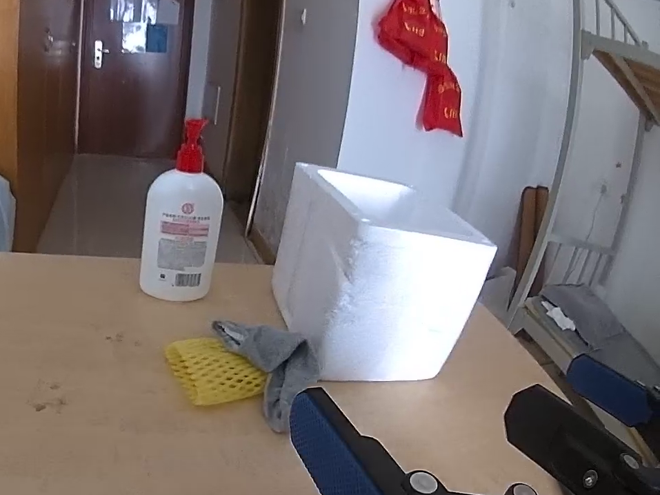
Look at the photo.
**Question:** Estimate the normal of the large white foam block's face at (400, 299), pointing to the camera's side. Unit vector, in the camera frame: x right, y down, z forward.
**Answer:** [0.35, 0.45, -0.82]

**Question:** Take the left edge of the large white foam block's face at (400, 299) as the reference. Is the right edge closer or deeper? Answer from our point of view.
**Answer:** deeper

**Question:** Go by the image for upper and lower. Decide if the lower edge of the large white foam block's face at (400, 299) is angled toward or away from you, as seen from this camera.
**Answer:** away

